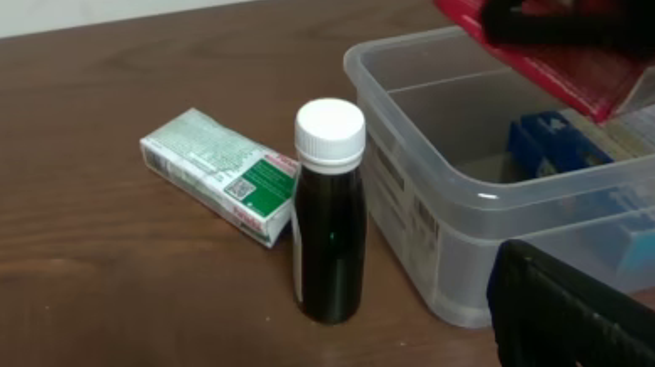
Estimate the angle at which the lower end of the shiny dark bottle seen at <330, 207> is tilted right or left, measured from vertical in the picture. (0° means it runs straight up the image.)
2 deg left.
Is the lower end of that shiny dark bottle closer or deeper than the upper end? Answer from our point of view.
Deeper.
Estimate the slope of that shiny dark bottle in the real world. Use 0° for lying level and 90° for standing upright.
83 deg.
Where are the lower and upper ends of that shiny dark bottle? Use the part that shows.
<327, 323> and <334, 100>
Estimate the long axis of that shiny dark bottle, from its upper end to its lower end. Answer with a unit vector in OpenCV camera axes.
(-0.04, 0.82, 0.57)
